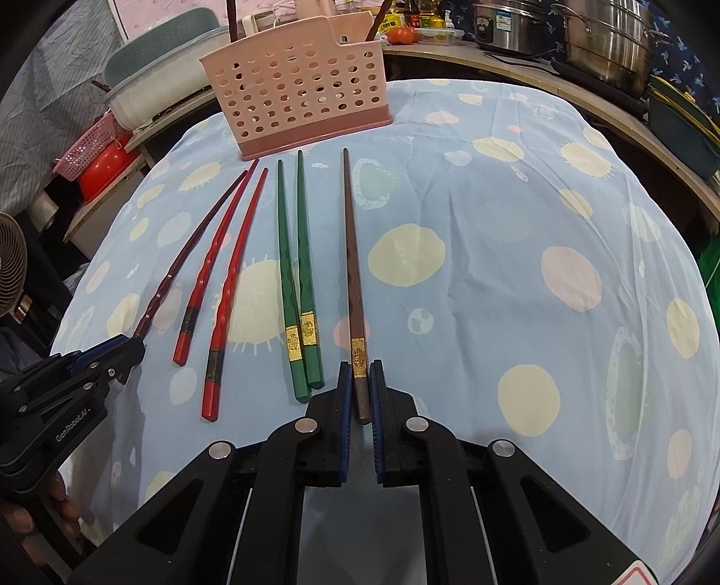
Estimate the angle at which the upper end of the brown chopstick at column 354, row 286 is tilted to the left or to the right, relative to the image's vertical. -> 4 degrees left
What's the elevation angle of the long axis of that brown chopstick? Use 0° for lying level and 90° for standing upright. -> 1 degree
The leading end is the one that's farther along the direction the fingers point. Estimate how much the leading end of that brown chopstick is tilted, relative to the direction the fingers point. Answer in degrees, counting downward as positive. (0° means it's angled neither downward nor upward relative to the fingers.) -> -41
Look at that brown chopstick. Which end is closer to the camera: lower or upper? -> lower
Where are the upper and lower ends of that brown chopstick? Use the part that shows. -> column 345, row 148 and column 364, row 424
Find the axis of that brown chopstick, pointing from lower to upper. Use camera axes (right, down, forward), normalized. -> x=-0.07, y=-0.81, z=0.58
